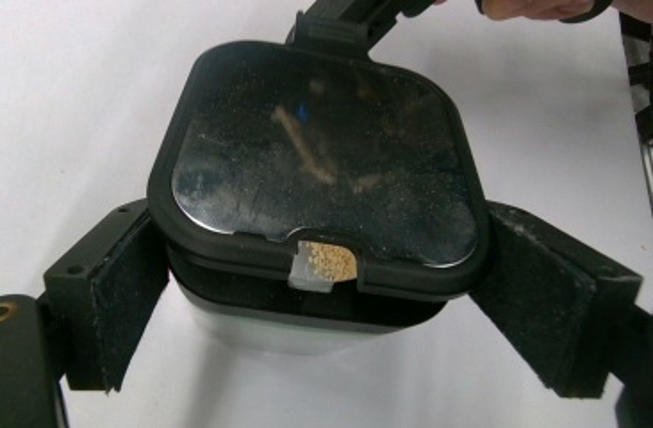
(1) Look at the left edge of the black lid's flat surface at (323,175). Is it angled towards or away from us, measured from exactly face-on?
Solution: towards us
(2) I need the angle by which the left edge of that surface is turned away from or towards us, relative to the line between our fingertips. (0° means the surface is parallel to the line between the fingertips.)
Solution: towards us by 7°
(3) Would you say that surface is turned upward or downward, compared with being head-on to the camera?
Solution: upward
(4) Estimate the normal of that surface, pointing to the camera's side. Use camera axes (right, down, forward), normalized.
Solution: (0.24, -0.47, -0.85)
